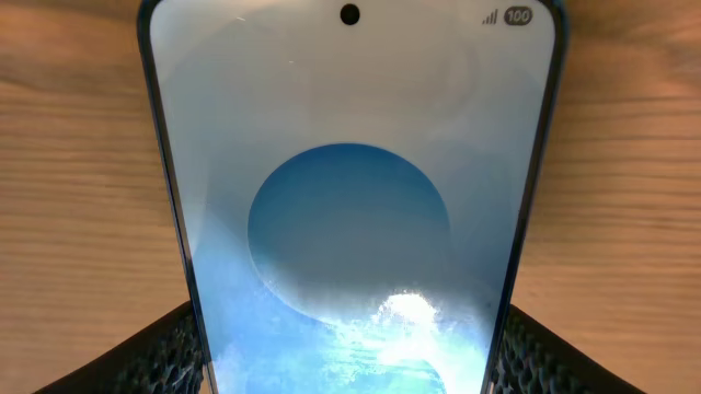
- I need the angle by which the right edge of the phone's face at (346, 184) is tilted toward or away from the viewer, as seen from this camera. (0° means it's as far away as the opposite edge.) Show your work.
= Normal (right, down, forward): [-0.02, 0.36, -0.93]
Result: 2° toward the viewer
